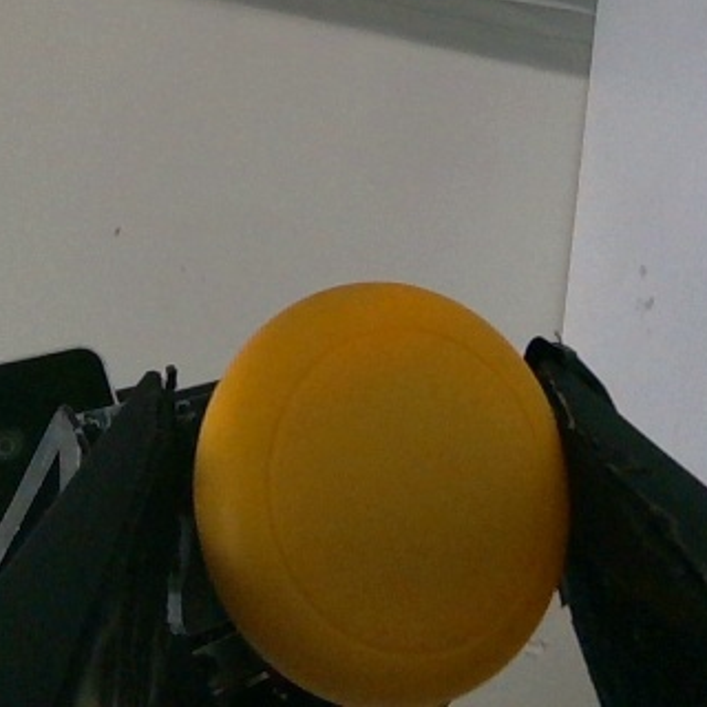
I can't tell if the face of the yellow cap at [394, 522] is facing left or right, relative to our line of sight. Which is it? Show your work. Normal (right, down, forward): [0.20, -0.09, -0.98]
Result: Right.
